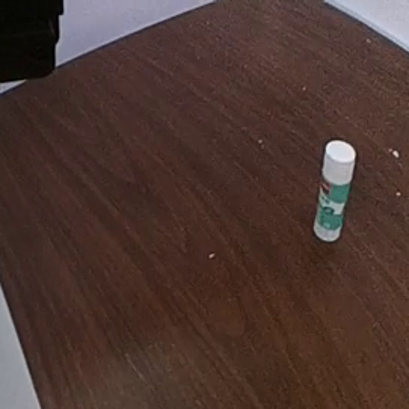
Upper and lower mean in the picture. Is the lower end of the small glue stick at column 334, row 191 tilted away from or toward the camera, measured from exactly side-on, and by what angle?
43° away
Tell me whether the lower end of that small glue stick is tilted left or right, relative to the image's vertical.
Left
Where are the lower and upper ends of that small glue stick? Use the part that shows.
column 324, row 241 and column 341, row 141
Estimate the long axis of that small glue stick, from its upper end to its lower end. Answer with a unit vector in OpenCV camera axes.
[0.03, 0.70, 0.71]
